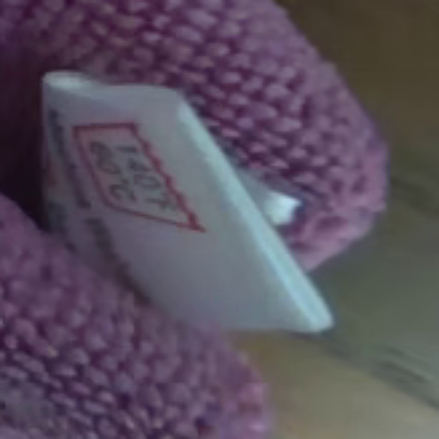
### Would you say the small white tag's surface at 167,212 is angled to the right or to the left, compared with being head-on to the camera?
left

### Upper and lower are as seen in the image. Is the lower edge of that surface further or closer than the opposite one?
further

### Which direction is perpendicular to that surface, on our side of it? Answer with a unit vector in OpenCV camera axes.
[-0.40, 0.59, -0.70]

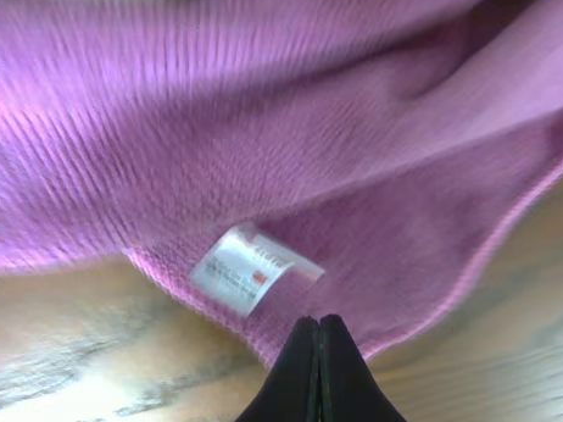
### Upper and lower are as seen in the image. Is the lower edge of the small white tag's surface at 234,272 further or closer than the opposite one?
further

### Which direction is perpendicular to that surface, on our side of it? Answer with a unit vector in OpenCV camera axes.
[0.17, 0.17, -0.97]

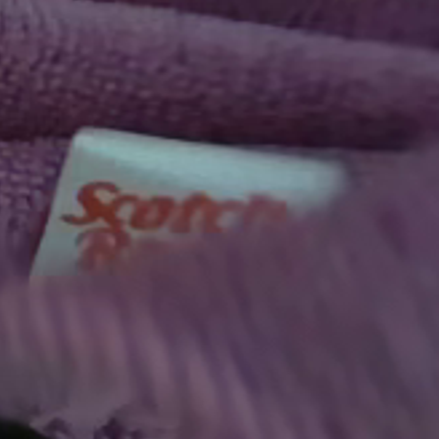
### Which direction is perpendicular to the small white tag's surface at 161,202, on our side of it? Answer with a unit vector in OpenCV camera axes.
[0.52, 0.26, -0.81]

